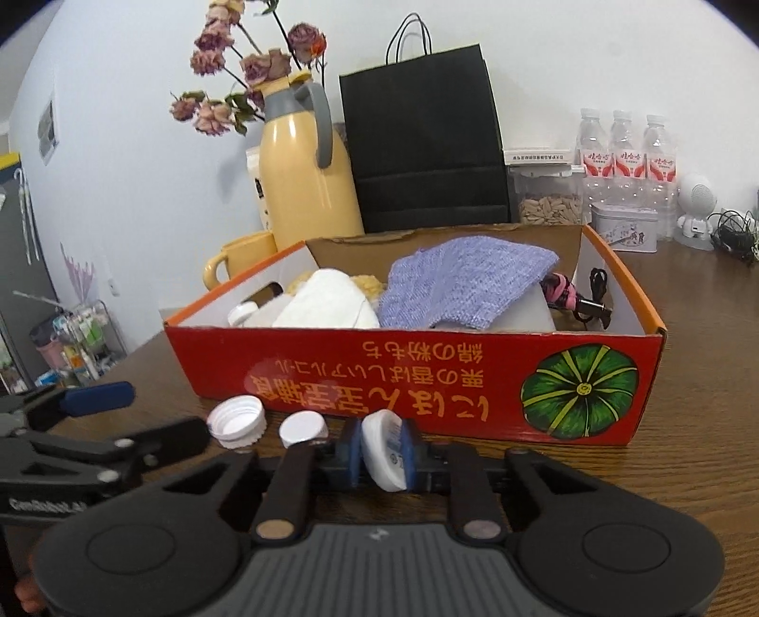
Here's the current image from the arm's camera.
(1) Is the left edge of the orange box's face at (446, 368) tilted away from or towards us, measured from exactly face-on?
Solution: away from us
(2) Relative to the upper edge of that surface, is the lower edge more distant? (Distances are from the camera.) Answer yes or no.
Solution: yes
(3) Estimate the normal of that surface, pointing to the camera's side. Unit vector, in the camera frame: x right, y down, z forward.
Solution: (-0.34, 0.47, -0.82)
